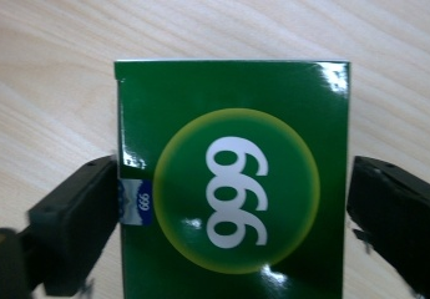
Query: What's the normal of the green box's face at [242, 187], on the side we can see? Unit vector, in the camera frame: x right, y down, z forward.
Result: [0.00, 0.08, -1.00]
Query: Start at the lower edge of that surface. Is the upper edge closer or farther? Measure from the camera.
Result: closer
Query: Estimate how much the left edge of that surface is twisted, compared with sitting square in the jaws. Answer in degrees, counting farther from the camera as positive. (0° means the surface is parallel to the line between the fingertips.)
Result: 1
